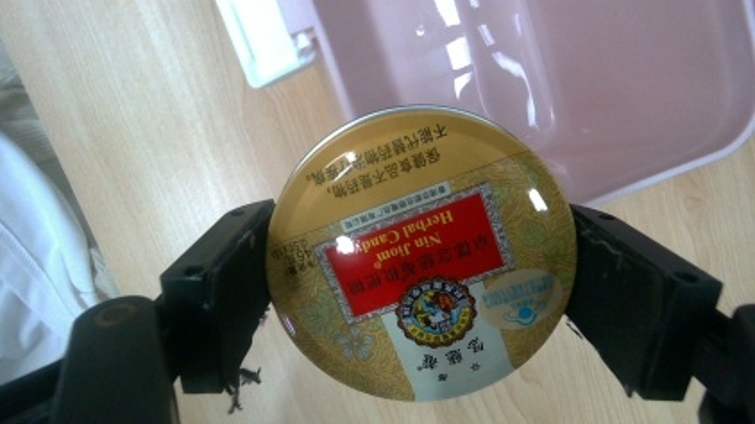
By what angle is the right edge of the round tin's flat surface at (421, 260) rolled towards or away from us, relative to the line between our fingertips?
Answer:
1° towards
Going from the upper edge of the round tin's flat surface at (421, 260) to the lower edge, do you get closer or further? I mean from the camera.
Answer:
further
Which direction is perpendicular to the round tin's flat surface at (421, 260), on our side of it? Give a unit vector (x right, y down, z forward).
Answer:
(-0.01, 0.19, -0.98)
